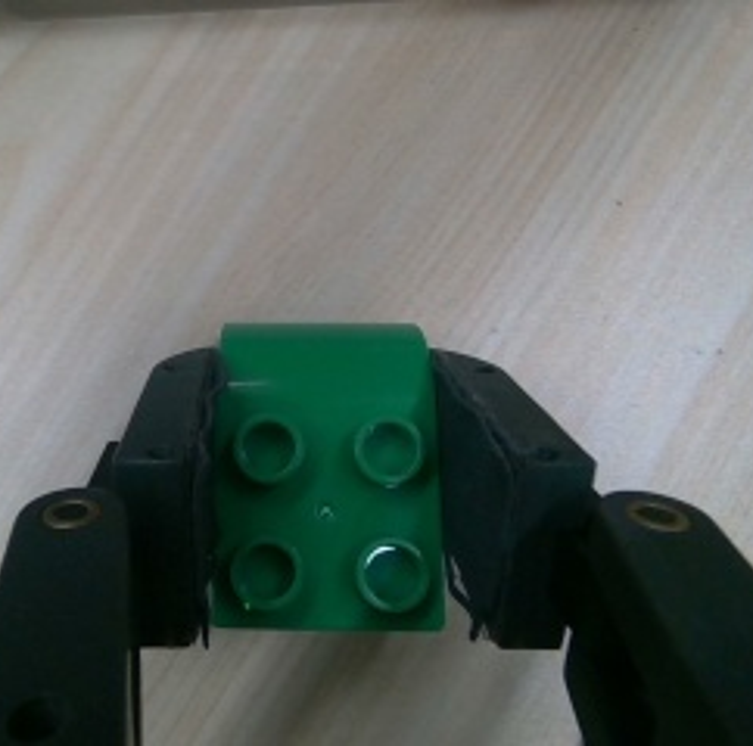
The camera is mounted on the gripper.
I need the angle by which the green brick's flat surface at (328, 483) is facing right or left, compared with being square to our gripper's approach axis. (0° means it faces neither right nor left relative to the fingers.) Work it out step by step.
Normal (right, down, forward): (0.13, -0.26, -0.96)
Fingers: (-0.16, -0.30, 0.94)
Result: 2 degrees left
